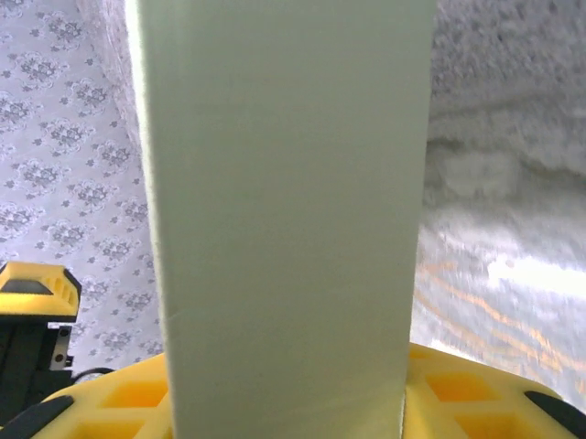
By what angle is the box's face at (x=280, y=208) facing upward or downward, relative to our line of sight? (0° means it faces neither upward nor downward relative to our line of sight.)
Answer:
10 degrees downward.
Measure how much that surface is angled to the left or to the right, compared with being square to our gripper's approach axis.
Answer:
16 degrees to the right.
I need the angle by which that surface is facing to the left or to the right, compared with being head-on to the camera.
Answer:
13 degrees to the right.
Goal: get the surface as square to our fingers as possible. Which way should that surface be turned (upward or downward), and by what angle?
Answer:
Turn it 13 degrees downward.
